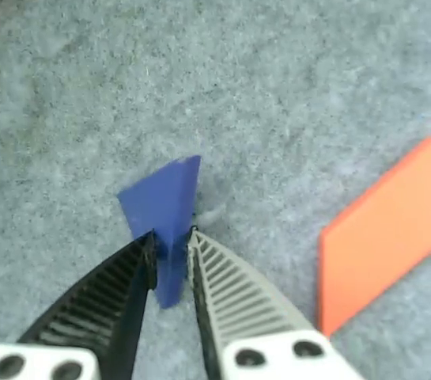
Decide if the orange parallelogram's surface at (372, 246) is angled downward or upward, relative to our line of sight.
down

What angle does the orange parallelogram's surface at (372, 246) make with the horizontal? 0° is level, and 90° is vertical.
4°

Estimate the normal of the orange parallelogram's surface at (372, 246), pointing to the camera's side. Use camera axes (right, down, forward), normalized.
[-0.11, 0.10, -0.99]

